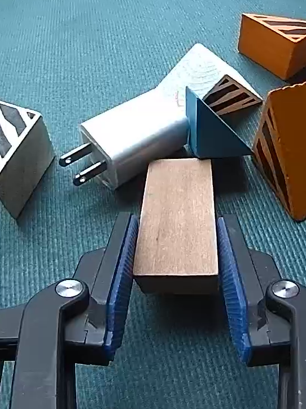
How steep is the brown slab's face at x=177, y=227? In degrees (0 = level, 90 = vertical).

10°

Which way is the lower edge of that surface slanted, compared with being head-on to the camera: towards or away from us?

towards

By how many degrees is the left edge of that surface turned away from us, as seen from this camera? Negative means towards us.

2

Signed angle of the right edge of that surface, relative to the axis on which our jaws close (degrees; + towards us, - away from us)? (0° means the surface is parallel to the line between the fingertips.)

3

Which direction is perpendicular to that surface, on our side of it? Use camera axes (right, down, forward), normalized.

x=-0.08, y=-0.63, z=-0.77

